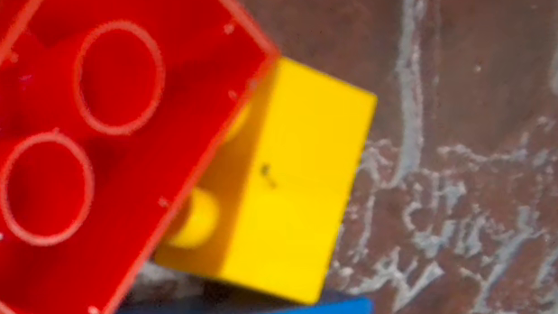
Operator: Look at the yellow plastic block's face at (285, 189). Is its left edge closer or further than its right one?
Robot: Closer
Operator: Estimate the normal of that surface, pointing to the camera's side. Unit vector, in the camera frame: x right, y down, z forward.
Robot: (0.73, -0.01, -0.68)
